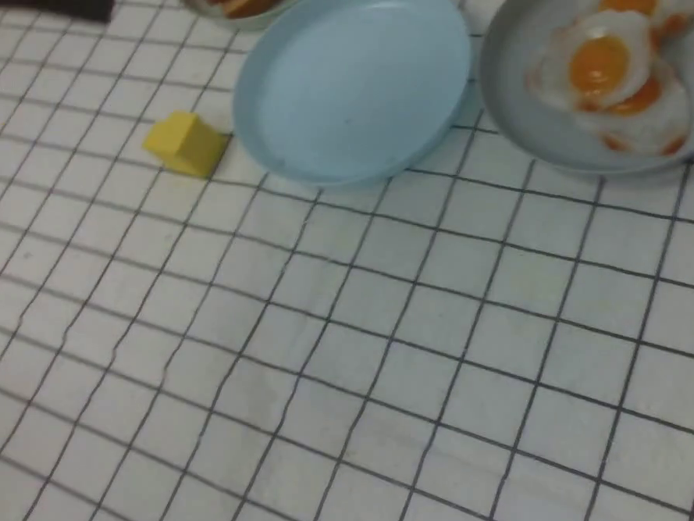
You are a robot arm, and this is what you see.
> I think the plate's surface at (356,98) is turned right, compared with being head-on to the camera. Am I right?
no
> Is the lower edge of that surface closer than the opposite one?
yes
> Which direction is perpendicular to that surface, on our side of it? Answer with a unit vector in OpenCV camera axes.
(-0.42, -0.43, -0.80)
